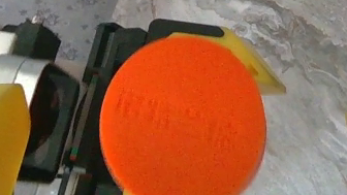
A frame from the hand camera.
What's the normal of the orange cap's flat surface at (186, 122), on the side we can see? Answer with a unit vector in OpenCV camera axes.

[-0.05, -0.18, -0.98]

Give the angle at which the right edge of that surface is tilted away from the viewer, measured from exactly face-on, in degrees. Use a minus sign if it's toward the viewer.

-1

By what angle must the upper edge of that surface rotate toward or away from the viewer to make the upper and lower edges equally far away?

turn it 7 degrees toward the viewer

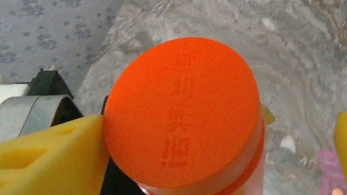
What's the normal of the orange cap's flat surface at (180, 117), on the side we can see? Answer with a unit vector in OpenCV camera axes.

[-0.25, -0.44, -0.86]

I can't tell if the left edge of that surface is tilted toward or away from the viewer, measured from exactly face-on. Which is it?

away

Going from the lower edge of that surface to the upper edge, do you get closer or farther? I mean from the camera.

farther

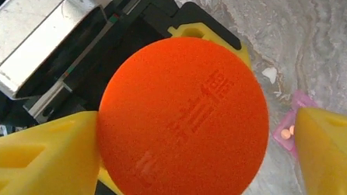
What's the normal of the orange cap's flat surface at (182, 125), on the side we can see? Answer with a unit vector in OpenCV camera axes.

[0.00, -0.04, -1.00]

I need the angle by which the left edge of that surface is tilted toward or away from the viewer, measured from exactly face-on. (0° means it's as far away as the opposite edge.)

2 degrees toward

